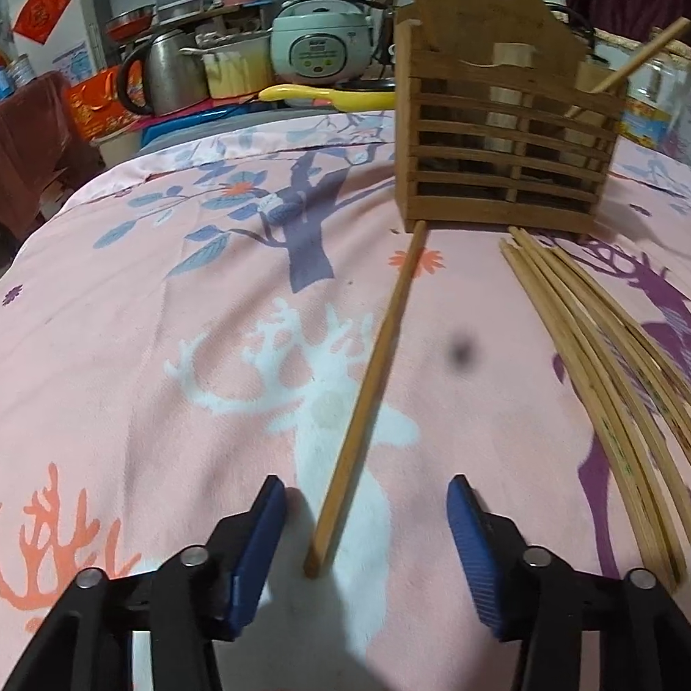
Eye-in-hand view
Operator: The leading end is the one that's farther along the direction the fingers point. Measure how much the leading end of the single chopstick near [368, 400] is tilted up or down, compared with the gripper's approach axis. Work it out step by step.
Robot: Ends: upper [422, 221]; lower [313, 579]
Axis, lower to upper (right, down, forward): [0.28, -0.72, 0.64]
Fingers: [0.05, -0.15, 0.99]
Result: Up by 40 degrees.
